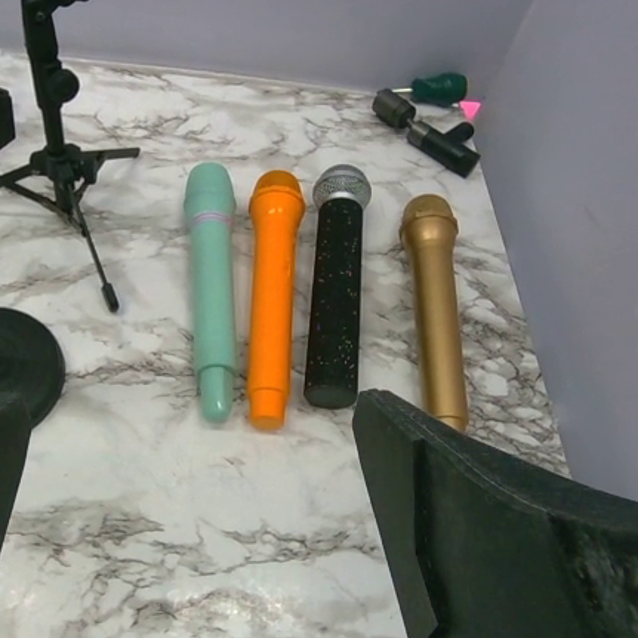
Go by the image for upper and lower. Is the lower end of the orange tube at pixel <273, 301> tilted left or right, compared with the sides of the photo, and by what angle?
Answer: 3° left.
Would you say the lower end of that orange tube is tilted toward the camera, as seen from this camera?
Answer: Yep.
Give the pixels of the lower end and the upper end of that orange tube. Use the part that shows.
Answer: <266, 430> and <279, 170>
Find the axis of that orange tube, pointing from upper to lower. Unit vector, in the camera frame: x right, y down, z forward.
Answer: x=0.00, y=0.85, z=-0.52
